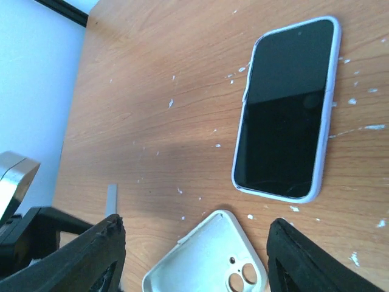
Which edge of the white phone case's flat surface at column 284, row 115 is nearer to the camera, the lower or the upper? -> Lower
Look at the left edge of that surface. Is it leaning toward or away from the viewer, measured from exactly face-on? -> Away
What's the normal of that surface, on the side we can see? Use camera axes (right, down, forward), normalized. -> (-0.68, -0.20, -0.70)
